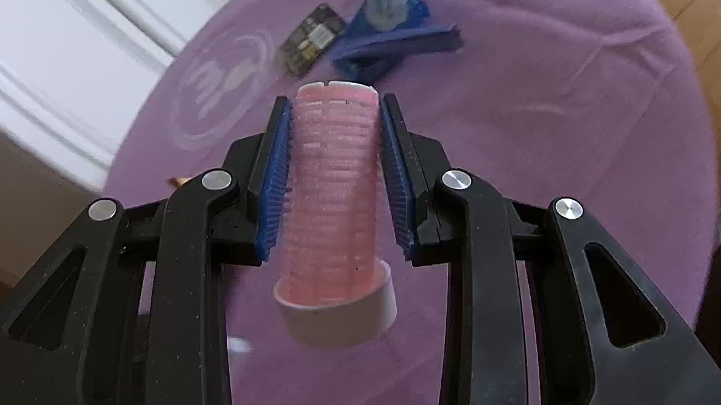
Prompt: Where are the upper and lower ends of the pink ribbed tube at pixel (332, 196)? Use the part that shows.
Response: (341, 82) and (321, 308)

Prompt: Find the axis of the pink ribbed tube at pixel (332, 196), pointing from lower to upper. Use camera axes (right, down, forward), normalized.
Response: x=0.08, y=-0.99, z=-0.14

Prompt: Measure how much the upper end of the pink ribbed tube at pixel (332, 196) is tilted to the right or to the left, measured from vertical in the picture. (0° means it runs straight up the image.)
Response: right by 5 degrees

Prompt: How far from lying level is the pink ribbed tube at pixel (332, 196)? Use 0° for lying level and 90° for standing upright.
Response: 20 degrees

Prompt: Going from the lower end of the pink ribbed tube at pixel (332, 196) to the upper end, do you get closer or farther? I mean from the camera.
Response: closer

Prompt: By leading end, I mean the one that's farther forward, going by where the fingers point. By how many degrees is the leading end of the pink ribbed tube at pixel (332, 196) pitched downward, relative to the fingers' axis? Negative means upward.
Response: -56

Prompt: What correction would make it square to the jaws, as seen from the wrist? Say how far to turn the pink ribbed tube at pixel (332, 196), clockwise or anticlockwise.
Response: turn it anticlockwise by 6 degrees

